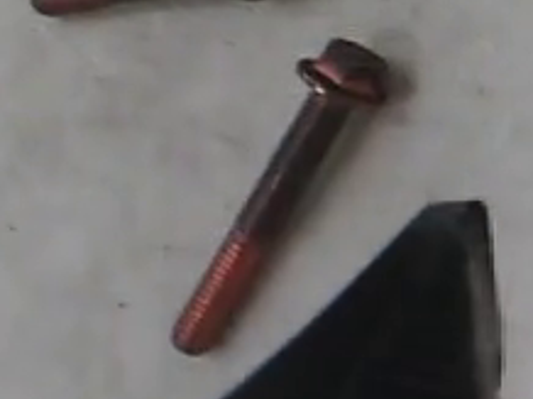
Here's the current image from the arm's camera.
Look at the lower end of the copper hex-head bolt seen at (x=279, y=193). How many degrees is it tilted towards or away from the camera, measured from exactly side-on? away from the camera by 23 degrees
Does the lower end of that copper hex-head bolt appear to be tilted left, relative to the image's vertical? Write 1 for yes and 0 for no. 1
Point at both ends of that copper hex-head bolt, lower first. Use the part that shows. (x=187, y=353) and (x=362, y=47)
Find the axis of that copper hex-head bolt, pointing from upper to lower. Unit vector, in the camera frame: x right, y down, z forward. [-0.42, 0.82, 0.39]
